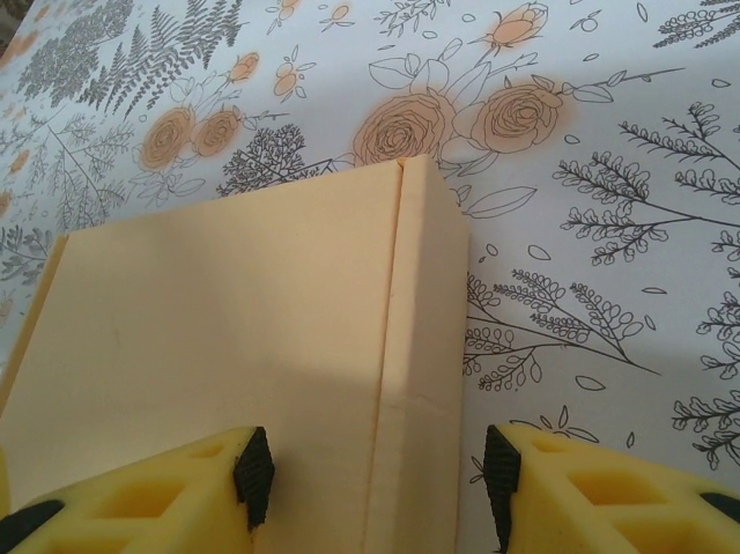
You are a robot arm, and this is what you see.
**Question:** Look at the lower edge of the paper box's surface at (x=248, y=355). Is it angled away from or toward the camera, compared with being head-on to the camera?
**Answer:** toward

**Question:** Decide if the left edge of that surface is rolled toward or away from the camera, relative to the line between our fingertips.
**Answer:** away

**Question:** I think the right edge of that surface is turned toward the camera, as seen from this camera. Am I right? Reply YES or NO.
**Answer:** YES

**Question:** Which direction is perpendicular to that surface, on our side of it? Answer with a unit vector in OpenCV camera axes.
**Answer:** [-0.46, -0.32, -0.83]

